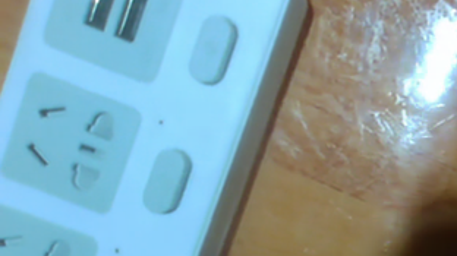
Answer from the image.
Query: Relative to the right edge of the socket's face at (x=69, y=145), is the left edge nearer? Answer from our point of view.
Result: no
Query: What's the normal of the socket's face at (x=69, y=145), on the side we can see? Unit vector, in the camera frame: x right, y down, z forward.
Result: (-0.30, 0.00, -0.95)
